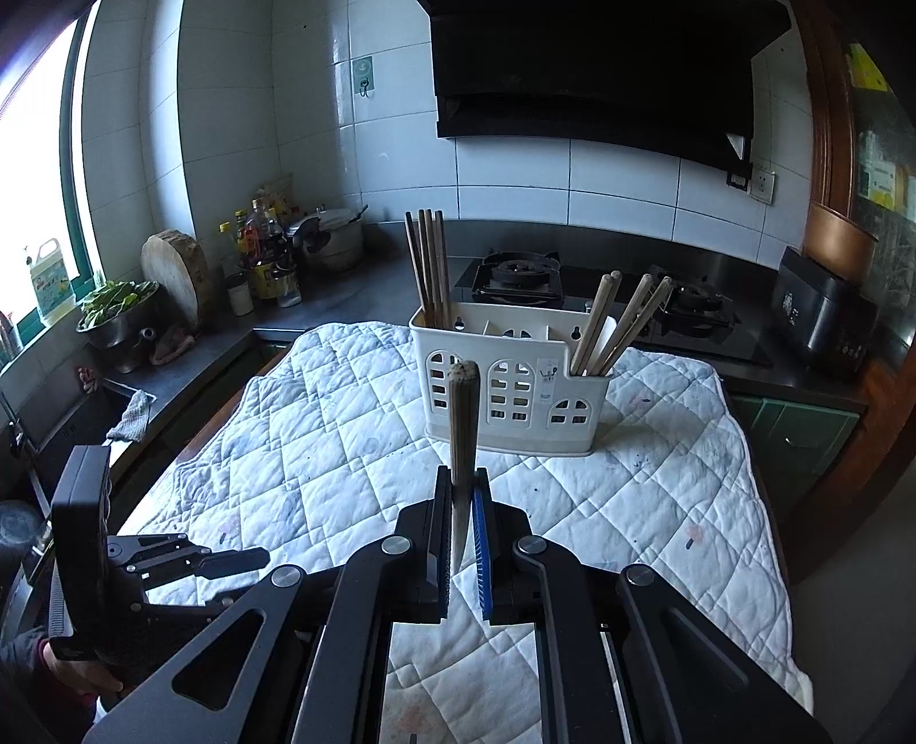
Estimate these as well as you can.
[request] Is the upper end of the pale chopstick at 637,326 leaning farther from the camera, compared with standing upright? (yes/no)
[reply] No.
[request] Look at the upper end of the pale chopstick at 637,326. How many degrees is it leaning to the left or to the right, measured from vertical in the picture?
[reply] 36 degrees right.
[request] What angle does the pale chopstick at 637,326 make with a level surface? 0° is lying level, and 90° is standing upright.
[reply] 61 degrees.
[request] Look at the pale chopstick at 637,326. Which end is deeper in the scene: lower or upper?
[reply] Lower.
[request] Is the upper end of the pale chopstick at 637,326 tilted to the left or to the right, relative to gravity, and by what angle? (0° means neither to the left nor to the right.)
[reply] 18 degrees right.
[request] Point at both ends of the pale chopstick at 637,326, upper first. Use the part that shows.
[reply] 671,278 and 600,374
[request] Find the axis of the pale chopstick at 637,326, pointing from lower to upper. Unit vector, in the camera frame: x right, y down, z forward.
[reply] x=0.00, y=-0.44, z=-0.90
